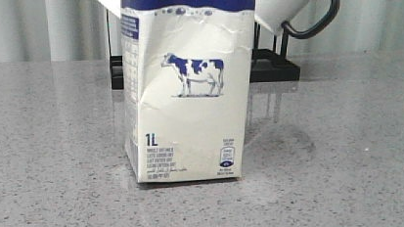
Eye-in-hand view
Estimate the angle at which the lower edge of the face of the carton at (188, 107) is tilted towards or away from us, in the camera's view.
15 degrees away from us
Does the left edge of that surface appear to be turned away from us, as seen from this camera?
No
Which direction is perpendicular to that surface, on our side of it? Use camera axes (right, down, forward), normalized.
(0.23, 0.27, -0.93)
